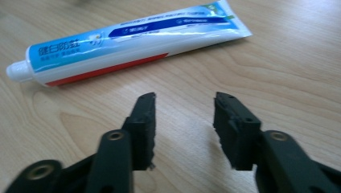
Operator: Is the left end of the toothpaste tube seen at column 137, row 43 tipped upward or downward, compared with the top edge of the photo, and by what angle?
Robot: 14 degrees downward
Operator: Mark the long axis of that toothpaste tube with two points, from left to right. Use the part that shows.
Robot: column 8, row 76 and column 249, row 15
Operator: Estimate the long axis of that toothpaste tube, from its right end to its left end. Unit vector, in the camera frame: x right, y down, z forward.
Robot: x=-0.95, y=0.29, z=-0.14
